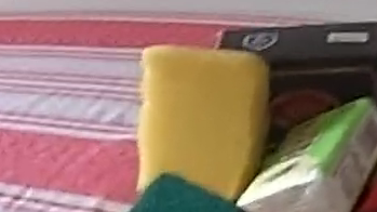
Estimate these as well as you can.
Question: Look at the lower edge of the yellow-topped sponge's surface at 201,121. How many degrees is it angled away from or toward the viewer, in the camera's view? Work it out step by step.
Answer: Normal (right, down, forward): (-0.30, 0.10, -0.95)
Result: 7 degrees away.

